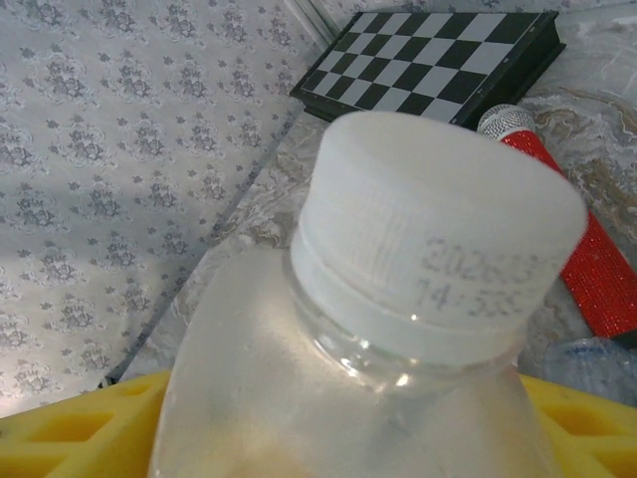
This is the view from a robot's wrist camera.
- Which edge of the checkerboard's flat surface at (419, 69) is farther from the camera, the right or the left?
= left
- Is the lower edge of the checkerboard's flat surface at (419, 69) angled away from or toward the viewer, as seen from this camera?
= toward
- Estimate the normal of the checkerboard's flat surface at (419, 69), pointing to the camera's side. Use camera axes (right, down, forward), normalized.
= [-0.60, -0.47, -0.65]
